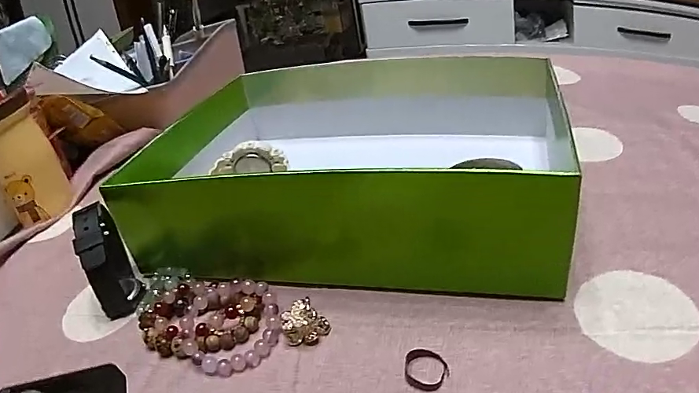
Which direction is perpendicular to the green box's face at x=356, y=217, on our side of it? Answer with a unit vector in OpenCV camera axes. x=-0.28, y=0.52, z=-0.81
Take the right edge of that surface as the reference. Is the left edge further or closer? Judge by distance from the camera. Further
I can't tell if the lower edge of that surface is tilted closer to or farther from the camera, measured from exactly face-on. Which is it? Farther
